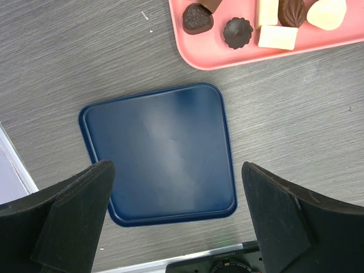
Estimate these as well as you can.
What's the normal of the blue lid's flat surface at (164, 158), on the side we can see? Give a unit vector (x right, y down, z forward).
x=-0.10, y=0.31, z=-0.95
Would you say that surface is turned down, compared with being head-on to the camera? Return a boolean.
true
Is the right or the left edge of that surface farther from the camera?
the left edge
